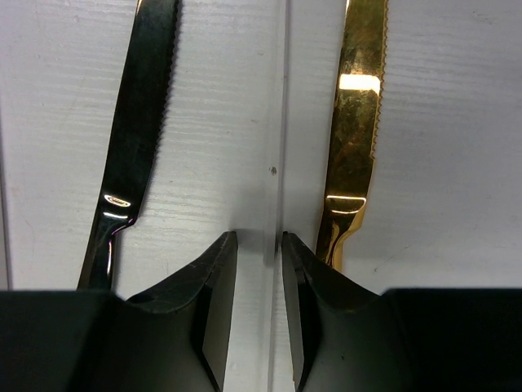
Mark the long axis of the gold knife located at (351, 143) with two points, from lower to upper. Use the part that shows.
(333, 269) and (371, 0)
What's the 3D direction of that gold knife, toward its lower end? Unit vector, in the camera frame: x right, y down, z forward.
(-0.04, 0.93, 0.36)
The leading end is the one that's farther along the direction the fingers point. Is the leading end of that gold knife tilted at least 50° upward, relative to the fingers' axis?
yep
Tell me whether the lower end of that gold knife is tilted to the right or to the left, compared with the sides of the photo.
left
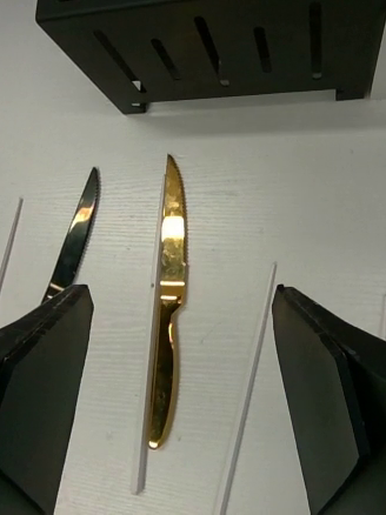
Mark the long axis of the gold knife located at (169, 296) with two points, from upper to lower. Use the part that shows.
(177, 156) and (161, 449)
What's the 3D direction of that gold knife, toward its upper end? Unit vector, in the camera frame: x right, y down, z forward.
(0.05, -0.99, 0.13)
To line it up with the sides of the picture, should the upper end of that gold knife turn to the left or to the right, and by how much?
turn it left by 3°
